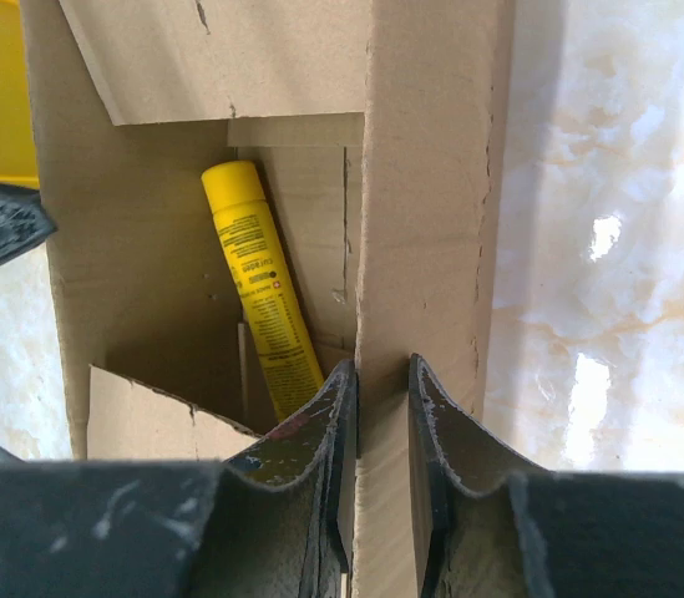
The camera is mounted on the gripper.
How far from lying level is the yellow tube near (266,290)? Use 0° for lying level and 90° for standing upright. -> 2 deg
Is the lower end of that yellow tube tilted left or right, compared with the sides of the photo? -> right
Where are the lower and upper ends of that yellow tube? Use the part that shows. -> (305,412) and (225,162)
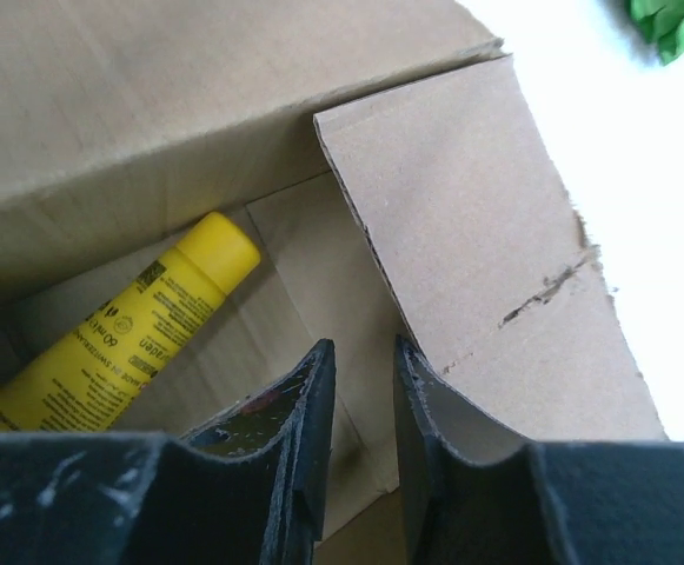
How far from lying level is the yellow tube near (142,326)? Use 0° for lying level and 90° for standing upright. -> 0 deg
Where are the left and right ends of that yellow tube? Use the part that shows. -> (22,445) and (239,229)
